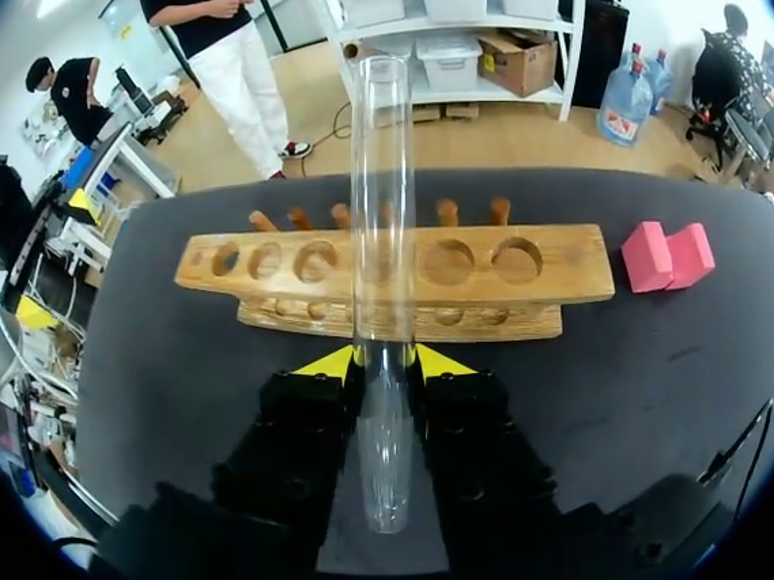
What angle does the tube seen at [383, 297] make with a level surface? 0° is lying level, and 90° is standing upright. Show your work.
Ends: lower [391, 533]; upper [380, 56]
Axis, upper to lower (right, down, forward): (0.02, 1.00, 0.00)
Up: (-0.20, -0.34, -0.92)
Result: 20 degrees
